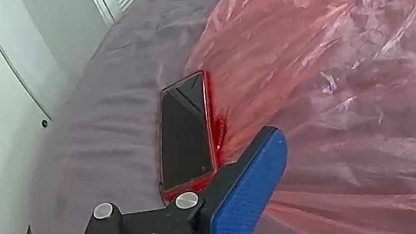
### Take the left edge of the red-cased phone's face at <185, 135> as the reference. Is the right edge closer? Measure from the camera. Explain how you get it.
Normal (right, down, forward): x=-0.53, y=-0.56, z=-0.64
Result: Yes.

